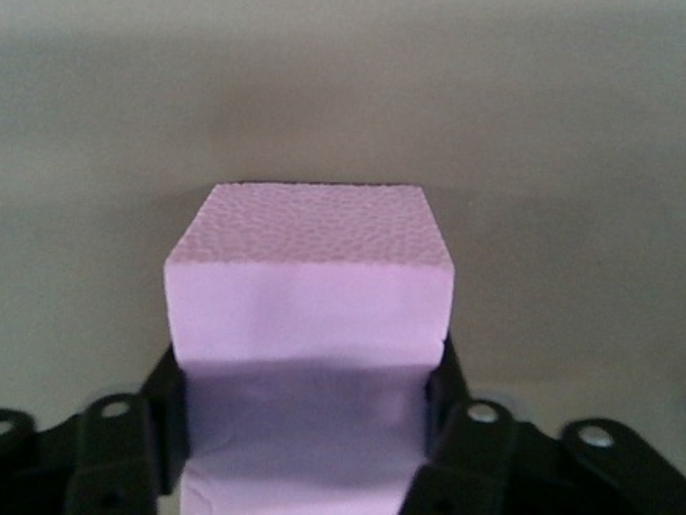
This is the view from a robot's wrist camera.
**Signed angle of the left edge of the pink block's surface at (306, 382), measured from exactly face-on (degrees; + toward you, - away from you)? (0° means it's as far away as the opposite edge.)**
-3

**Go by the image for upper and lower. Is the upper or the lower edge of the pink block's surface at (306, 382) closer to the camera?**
the upper edge

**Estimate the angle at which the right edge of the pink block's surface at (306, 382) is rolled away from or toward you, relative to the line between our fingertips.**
1° away from me

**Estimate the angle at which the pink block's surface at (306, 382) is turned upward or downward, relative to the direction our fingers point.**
9° downward

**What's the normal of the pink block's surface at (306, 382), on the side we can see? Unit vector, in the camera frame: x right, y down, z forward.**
[0.00, 0.42, -0.91]

